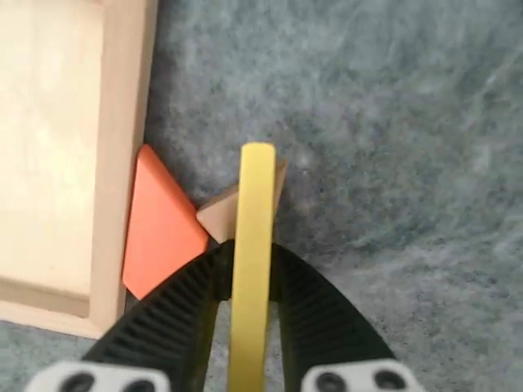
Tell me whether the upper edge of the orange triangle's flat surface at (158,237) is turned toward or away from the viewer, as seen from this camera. toward
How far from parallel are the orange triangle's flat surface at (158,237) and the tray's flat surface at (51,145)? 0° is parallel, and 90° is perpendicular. 3 degrees
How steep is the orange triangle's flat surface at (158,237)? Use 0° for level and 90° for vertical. 1 degree
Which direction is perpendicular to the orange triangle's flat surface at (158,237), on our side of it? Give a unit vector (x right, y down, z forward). x=-0.01, y=0.45, z=-0.89
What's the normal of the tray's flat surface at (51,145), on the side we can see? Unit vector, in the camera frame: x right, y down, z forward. x=-0.06, y=0.45, z=-0.89
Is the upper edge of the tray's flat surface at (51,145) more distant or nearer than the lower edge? nearer
